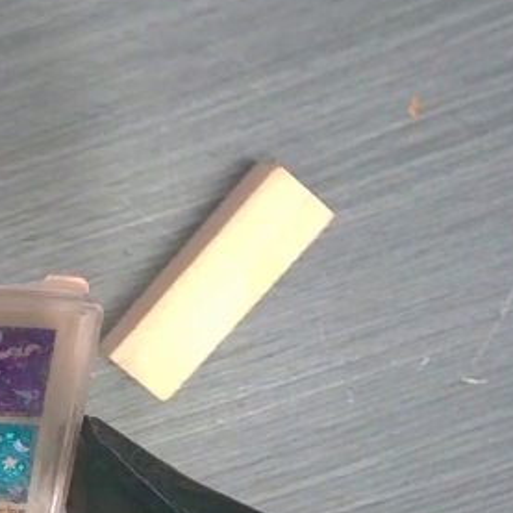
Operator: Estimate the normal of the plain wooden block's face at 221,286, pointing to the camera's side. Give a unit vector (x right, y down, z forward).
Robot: [0.39, 0.12, -0.91]
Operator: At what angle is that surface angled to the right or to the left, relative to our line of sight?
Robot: 21° to the right
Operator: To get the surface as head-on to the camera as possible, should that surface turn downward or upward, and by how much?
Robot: Turn it 10° upward
